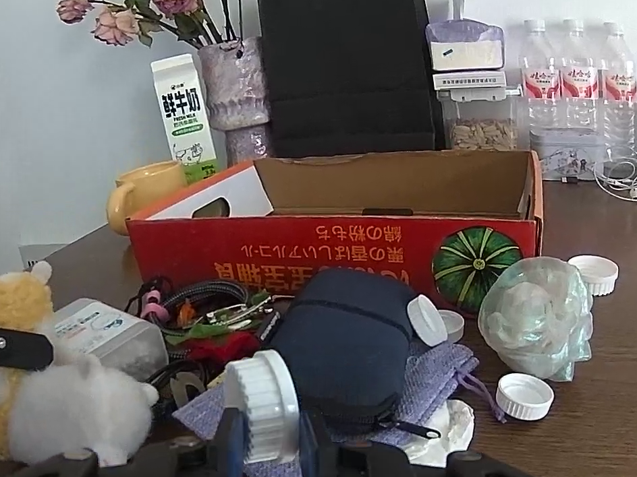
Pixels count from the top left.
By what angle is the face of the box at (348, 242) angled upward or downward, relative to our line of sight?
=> 23° downward
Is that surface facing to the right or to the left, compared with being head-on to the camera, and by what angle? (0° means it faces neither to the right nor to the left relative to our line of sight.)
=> 21° to the left
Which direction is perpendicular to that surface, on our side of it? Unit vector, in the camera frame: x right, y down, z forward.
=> (-0.38, 0.37, -0.85)
